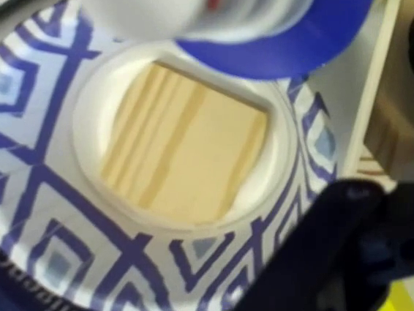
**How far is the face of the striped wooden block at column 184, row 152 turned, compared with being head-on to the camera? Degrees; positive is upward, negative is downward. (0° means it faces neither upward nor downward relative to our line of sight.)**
-21

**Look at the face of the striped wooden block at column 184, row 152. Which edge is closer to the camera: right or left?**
the right edge

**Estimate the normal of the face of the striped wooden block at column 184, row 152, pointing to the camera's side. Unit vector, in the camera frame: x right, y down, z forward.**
[-0.32, 0.34, -0.88]

